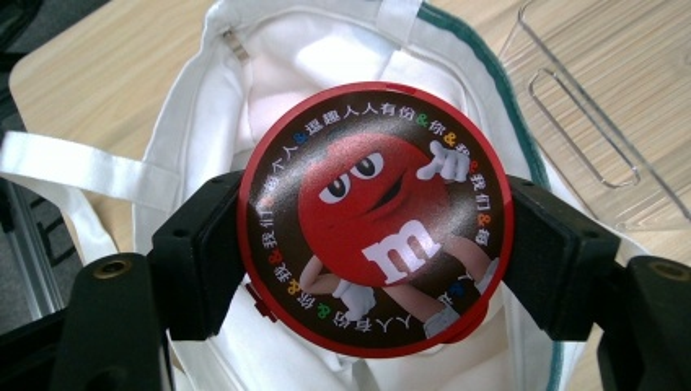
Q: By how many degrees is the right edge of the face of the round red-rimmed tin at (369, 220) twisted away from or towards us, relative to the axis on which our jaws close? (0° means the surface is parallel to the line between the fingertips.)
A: towards by 1°
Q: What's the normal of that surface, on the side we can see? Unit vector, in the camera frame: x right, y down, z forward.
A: [-0.01, -0.03, -1.00]
